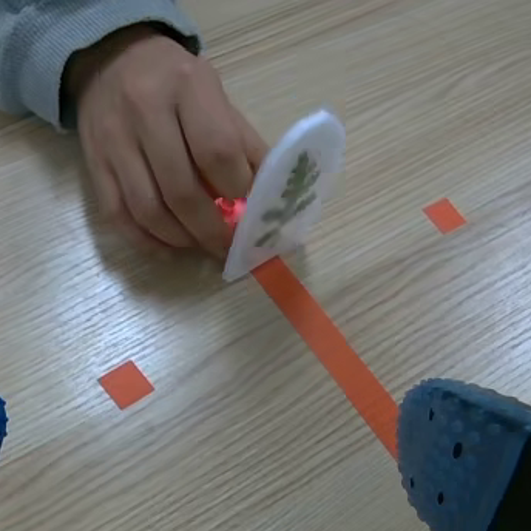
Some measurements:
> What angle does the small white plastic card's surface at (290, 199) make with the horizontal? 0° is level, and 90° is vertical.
86 degrees
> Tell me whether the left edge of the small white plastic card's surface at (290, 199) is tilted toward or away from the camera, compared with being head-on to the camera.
Toward
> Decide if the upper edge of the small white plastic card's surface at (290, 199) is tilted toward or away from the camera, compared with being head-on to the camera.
Toward
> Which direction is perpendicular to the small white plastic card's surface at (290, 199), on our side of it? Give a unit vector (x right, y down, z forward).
[0.61, 0.71, -0.36]
